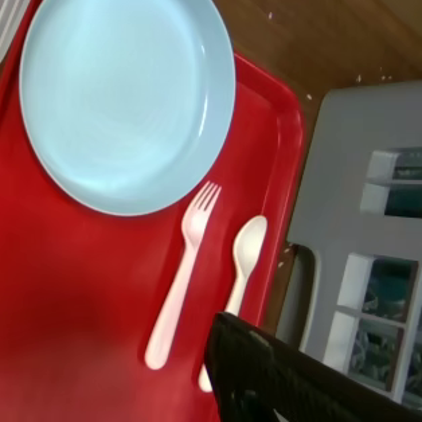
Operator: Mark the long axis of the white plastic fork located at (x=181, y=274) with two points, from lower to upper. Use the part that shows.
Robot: (x=153, y=370) and (x=208, y=181)
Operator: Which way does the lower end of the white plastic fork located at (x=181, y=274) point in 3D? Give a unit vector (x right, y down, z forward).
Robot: [-0.26, 0.94, -0.21]
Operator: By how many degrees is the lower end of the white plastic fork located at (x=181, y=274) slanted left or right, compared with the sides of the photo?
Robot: left by 16°
